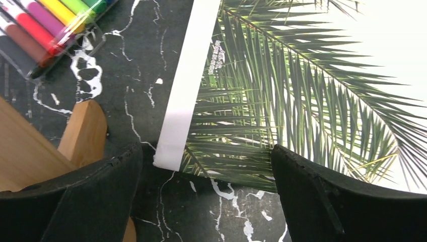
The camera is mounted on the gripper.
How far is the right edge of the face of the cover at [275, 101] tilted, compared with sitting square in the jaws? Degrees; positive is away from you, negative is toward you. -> 1
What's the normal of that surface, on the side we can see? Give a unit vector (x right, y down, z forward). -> x=0.04, y=-0.06, z=-1.00
